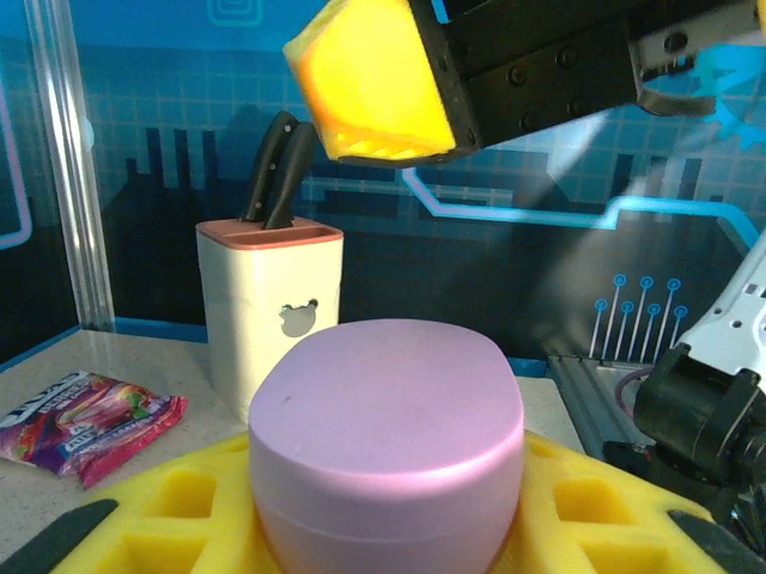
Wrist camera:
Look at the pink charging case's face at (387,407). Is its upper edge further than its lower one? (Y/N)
Y
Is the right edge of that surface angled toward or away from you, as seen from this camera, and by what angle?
toward by 1 degree
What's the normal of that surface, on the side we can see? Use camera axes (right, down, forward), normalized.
x=-0.01, y=-0.95, z=-0.32
